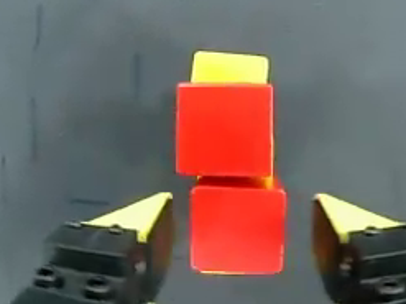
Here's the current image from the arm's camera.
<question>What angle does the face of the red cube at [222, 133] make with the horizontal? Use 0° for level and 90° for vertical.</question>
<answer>2 degrees</answer>
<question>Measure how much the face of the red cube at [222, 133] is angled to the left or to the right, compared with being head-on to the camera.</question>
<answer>2 degrees left</answer>
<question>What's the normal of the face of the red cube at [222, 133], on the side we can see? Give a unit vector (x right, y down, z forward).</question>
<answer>x=-0.10, y=0.05, z=-0.99</answer>
